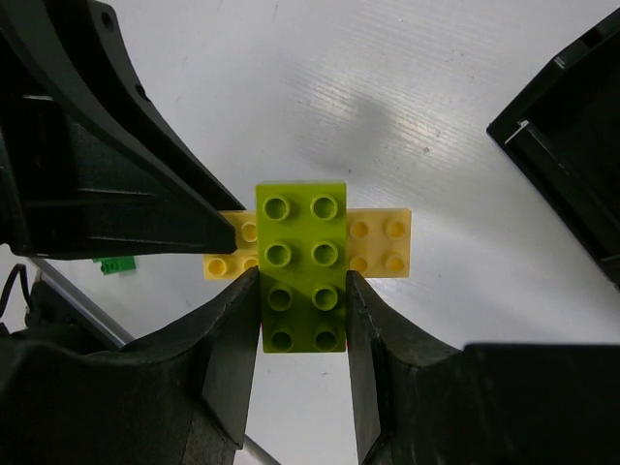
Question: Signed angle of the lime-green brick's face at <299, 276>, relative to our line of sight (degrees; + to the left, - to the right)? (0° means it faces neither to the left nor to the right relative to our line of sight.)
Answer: -2

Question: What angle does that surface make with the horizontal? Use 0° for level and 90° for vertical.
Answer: 30°.

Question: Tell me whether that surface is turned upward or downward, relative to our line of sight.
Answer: Down.

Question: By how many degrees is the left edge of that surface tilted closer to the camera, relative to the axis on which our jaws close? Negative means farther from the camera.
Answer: 5

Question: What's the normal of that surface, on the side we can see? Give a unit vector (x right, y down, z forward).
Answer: [0.05, 0.15, -0.99]

